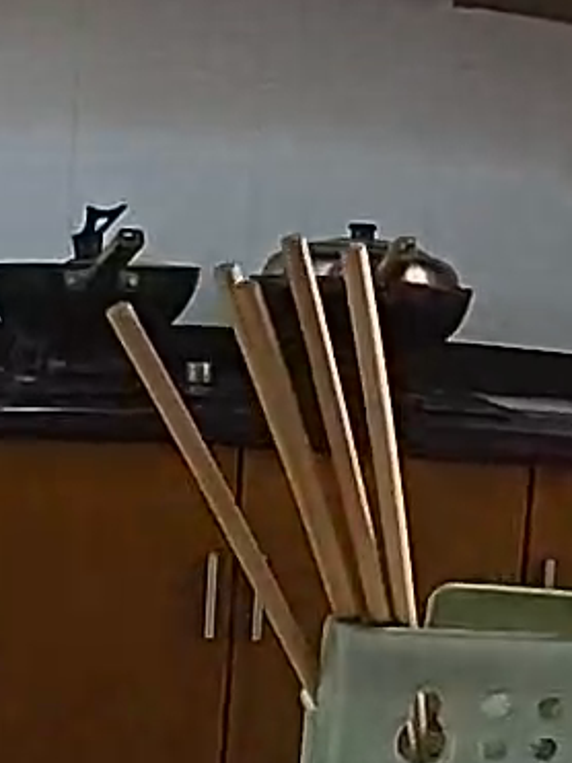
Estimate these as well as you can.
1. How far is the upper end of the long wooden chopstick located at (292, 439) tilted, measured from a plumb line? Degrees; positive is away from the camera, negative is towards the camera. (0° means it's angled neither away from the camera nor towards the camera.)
-24
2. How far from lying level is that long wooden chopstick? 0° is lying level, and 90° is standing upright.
59 degrees
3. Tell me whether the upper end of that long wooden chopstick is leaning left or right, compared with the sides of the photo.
left
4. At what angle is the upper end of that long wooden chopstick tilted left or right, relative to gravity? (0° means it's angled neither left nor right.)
22 degrees left
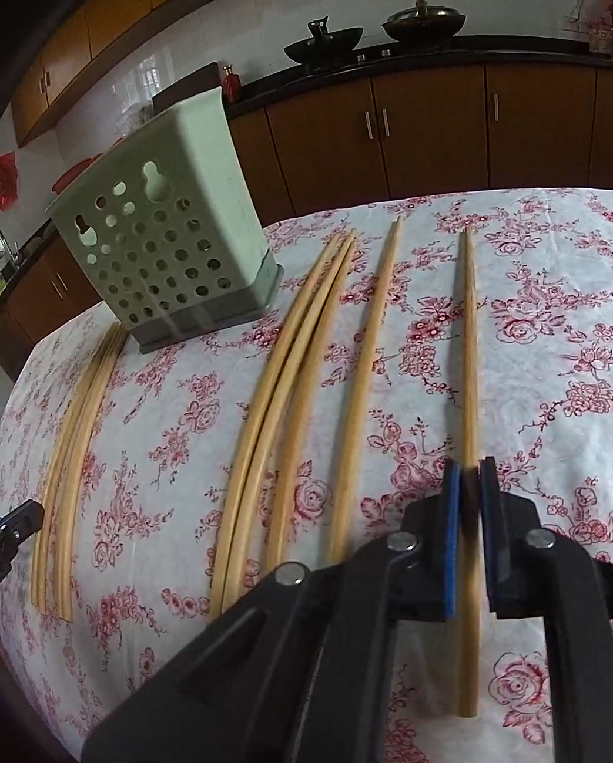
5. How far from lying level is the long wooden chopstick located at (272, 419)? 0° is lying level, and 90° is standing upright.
1 degree
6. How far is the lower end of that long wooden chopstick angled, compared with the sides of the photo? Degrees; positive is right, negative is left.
-18
